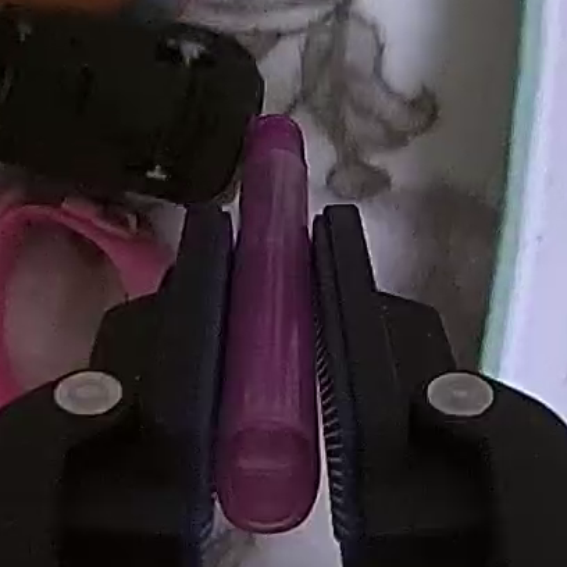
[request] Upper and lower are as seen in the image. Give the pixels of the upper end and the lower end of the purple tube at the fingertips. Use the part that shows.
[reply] (276, 116) and (264, 531)
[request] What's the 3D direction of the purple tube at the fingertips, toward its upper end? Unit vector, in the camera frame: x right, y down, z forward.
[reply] x=0.01, y=-0.63, z=0.78
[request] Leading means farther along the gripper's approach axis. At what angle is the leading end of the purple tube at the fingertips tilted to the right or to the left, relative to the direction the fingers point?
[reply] to the right by 2°
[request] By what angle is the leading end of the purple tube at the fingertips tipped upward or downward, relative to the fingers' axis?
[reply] upward by 6°
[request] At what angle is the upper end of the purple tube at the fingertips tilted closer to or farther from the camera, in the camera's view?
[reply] farther from the camera by 52°
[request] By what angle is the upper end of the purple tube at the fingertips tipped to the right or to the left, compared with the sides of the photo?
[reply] to the right by 2°
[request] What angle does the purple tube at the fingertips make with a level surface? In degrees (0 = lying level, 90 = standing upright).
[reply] 49°
